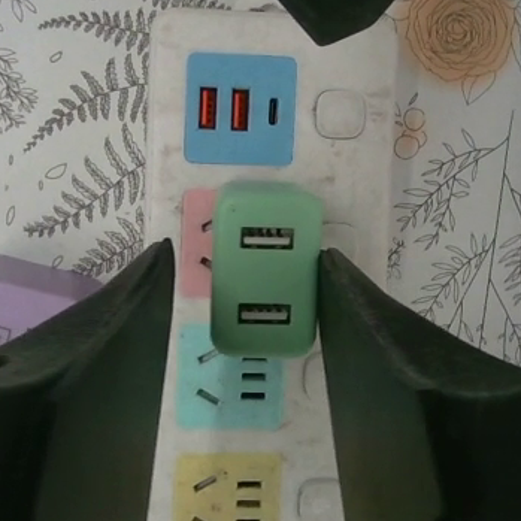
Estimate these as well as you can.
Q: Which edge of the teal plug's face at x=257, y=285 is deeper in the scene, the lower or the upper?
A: Lower.
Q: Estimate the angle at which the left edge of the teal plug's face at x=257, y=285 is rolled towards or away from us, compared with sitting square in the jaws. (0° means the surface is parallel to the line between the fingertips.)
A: 1 degree away.
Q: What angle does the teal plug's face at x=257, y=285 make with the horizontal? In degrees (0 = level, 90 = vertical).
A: 7 degrees.
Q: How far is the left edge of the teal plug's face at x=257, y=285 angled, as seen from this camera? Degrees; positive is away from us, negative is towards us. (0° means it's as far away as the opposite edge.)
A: 0
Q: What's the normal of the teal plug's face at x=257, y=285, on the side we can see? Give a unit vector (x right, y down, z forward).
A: x=0.00, y=0.25, z=-0.97
